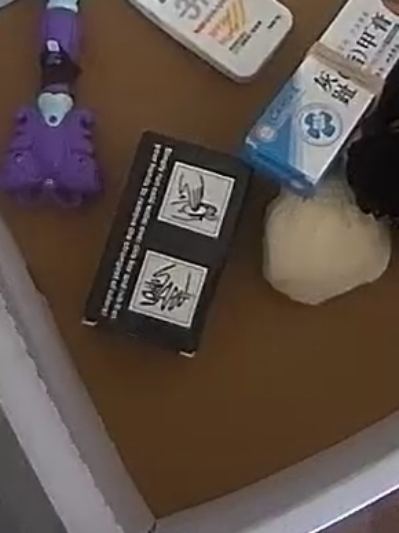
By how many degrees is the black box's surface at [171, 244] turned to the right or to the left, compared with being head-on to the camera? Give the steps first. Normal (right, down, forward): (0.04, -0.07, -1.00)
Result: 1° right.
